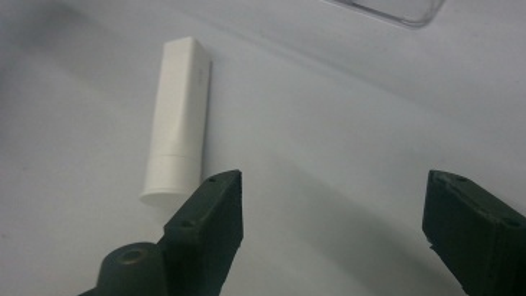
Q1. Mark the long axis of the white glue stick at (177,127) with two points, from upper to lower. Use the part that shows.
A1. (191,37) and (165,214)

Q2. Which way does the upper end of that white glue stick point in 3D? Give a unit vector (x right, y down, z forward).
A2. x=0.03, y=-0.89, z=0.46

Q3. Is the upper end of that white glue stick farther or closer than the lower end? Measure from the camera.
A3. farther

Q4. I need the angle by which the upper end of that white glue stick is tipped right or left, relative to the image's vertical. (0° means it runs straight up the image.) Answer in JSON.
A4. {"direction": "right", "degrees": 8}

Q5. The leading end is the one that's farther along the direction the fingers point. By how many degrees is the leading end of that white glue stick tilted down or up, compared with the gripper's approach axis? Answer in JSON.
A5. {"direction": "up", "degrees": 49}

